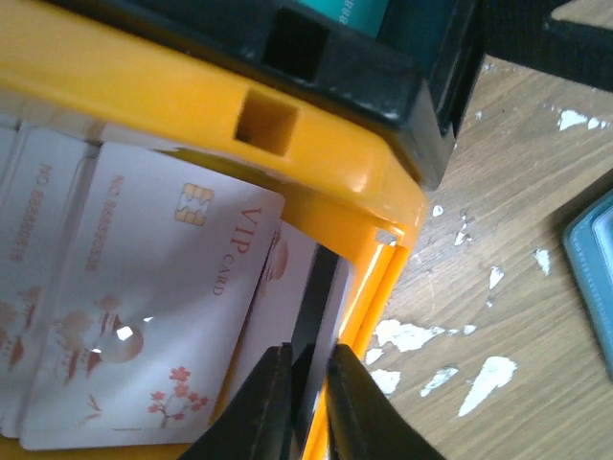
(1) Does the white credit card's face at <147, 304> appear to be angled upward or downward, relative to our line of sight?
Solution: Down.
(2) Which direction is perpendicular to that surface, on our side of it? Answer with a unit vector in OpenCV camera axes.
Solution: (0.34, 0.24, -0.91)
